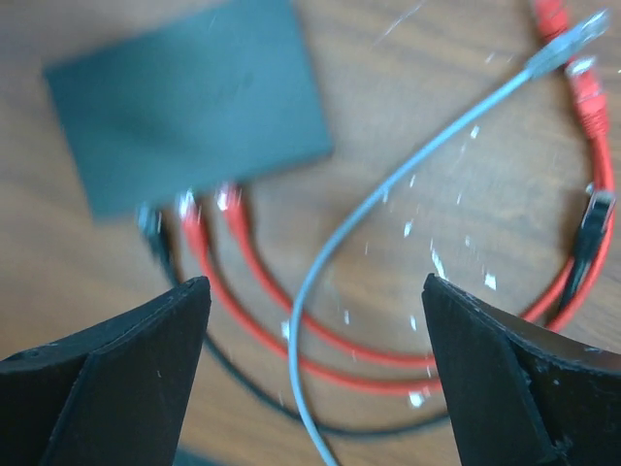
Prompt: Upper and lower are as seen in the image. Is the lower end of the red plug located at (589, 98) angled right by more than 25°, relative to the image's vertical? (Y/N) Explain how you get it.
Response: Ends: lower (600, 137); upper (577, 59)
Result: N

